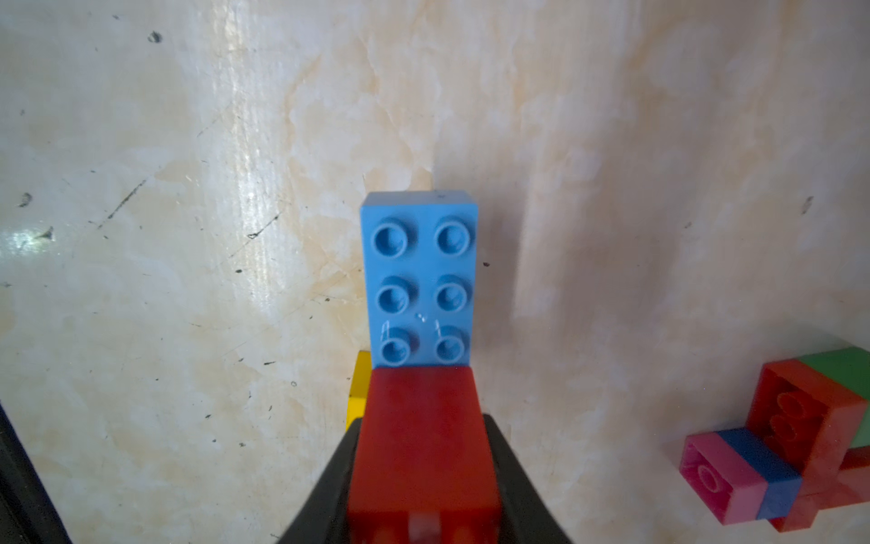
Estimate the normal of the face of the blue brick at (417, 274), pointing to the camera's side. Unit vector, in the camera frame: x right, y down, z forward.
x=0.09, y=0.35, z=-0.93
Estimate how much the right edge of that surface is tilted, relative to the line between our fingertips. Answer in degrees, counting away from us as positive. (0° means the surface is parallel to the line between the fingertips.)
4
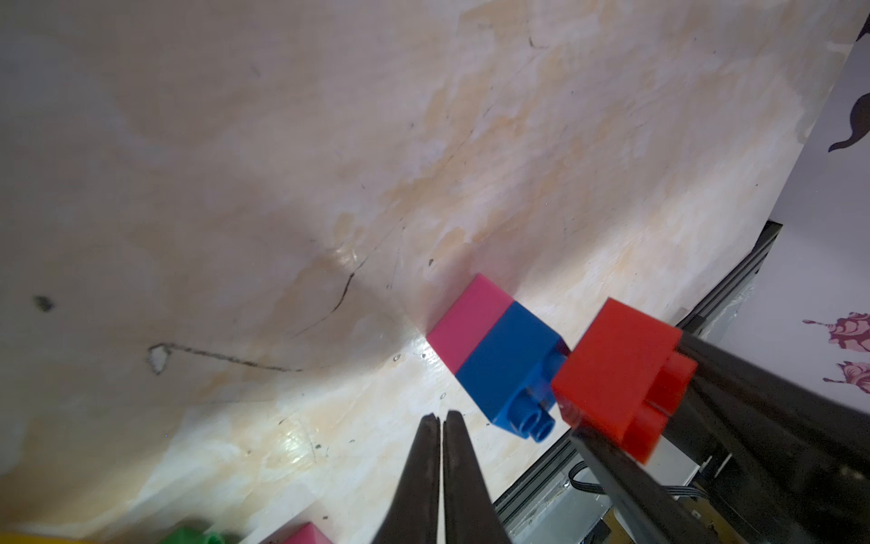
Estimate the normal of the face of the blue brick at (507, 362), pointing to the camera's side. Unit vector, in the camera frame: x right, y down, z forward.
x=-0.51, y=-0.47, z=-0.72
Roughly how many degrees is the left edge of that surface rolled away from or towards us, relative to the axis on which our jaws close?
30 deg away from us
